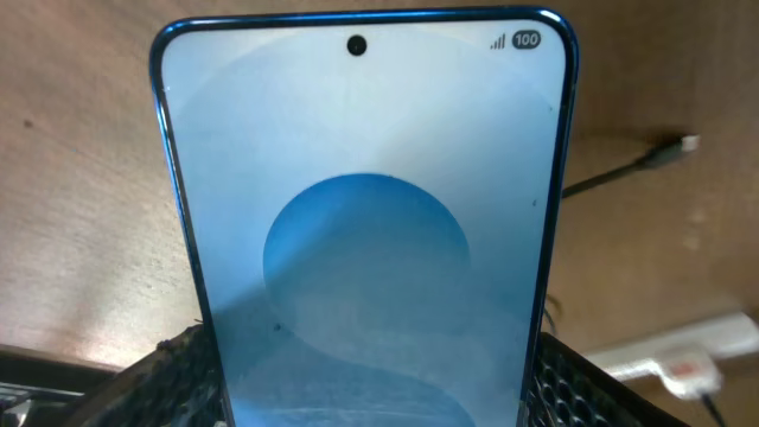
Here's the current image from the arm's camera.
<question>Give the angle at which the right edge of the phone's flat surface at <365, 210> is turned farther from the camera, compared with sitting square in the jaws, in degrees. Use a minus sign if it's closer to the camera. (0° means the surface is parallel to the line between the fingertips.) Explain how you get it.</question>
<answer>Normal (right, down, forward): x=-0.06, y=0.34, z=-0.94
Line between the fingertips: x=1.00, y=0.01, z=0.00
Result: -3</answer>
